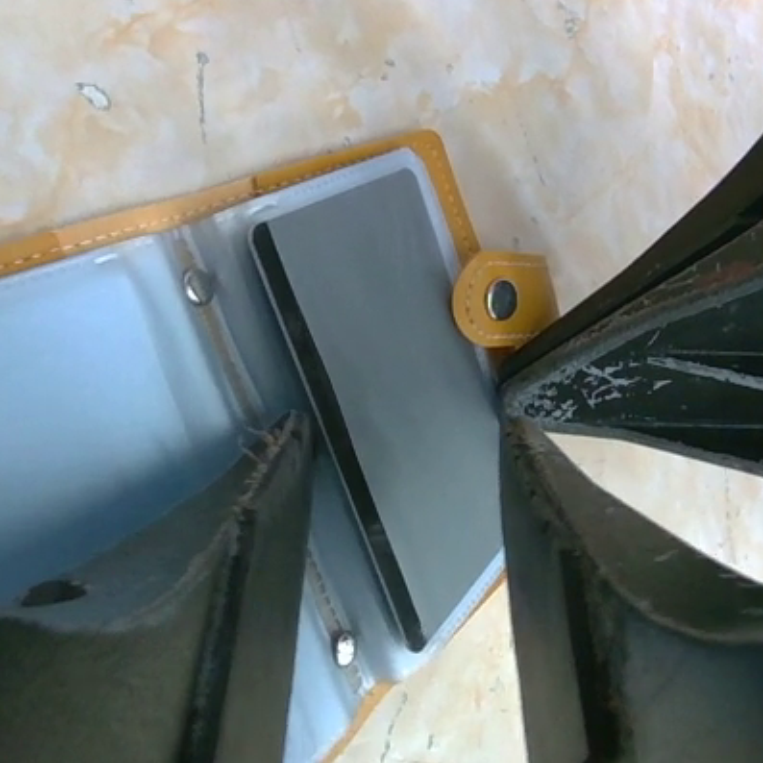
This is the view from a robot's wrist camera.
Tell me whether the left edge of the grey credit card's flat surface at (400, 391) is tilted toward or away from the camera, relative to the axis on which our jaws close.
toward
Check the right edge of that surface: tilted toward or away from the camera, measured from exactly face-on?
away
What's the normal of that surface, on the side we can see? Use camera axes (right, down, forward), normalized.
[0.71, -0.15, -0.69]
